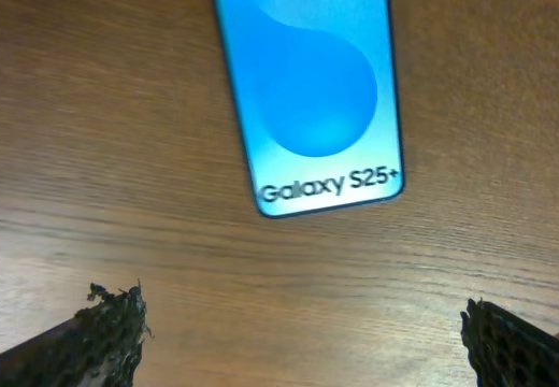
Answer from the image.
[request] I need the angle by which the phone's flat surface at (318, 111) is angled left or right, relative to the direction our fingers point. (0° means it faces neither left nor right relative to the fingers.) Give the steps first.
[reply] Normal (right, down, forward): [-0.04, 0.26, -0.96]
Fingers: [0.08, -0.44, 0.89]
Result: 3 deg right
